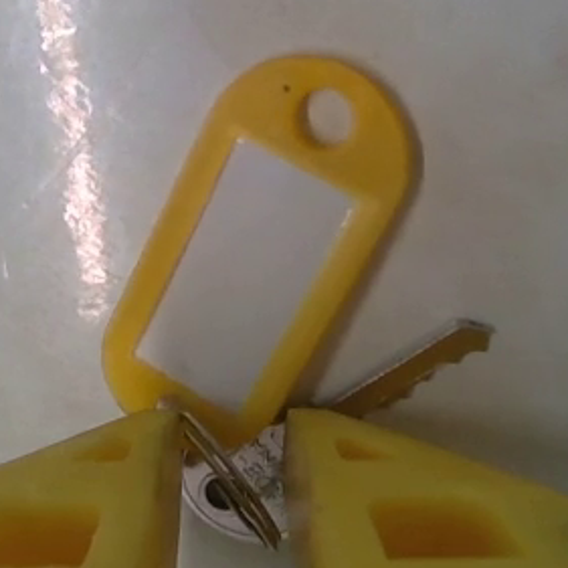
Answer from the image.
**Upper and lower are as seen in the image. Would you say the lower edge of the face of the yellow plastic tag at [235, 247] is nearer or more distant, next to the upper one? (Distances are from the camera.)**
more distant

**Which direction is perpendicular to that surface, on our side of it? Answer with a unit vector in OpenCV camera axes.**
(-0.16, 0.41, -0.90)

